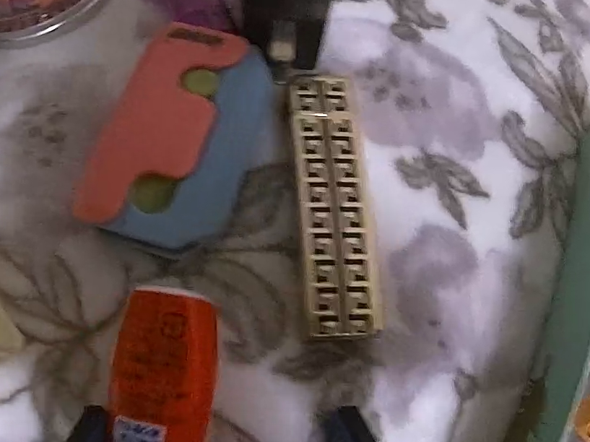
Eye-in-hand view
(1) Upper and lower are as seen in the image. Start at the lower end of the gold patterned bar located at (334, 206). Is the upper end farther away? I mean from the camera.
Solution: Yep.
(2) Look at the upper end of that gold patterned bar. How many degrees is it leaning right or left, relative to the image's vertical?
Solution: 7° left.
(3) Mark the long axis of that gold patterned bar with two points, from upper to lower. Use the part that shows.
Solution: (315, 73) and (346, 339)
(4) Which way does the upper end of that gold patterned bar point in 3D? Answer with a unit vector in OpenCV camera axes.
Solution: x=-0.08, y=-0.95, z=0.29
